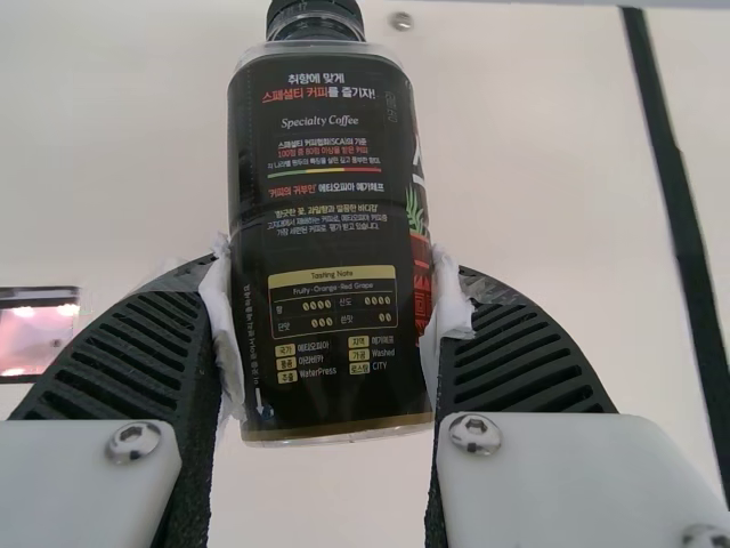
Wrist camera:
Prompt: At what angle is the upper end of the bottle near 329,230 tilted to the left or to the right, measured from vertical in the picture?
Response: To the left by 2 deg

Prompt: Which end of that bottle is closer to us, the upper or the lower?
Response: The lower end

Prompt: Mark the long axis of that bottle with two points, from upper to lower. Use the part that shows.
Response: 322,0 and 336,441

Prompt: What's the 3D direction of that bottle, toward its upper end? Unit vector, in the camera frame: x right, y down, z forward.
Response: (-0.04, -0.99, 0.16)

